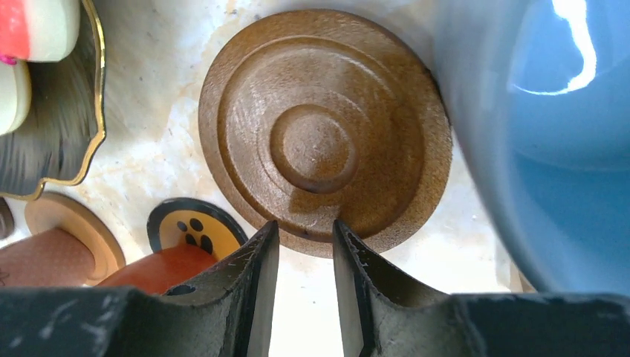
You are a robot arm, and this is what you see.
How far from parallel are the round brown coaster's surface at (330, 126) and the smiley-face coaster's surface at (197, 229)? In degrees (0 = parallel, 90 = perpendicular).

2 deg

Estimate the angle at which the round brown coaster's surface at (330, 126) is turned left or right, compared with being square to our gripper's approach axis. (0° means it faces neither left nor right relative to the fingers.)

22 deg left

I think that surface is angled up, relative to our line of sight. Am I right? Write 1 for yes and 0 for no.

0

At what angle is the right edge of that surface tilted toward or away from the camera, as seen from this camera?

19 deg toward

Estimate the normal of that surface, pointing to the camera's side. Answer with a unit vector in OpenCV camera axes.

(-0.35, 0.44, -0.83)

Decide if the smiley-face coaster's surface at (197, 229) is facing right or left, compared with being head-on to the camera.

left

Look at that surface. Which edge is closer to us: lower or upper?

upper

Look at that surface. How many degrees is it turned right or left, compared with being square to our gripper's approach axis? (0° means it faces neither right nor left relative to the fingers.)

21 deg left

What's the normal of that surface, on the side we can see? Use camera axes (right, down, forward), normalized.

(-0.33, 0.45, -0.83)

